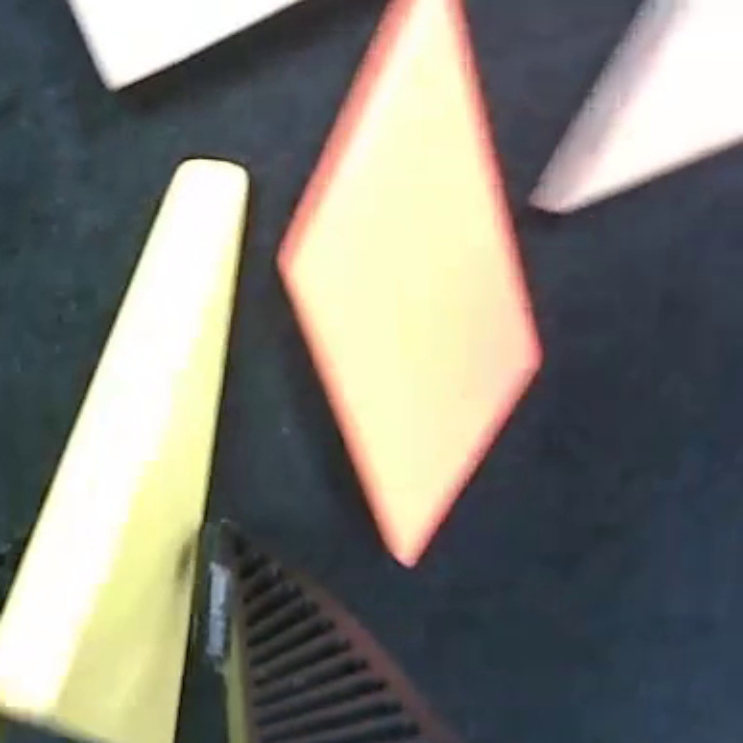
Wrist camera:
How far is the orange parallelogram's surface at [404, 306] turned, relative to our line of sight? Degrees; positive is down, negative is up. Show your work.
Normal (right, down, forward): [0.42, 0.30, -0.86]
Result: 15

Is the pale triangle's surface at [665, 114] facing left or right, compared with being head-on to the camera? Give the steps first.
Normal (right, down, forward): [0.30, 0.35, -0.89]
Result: right

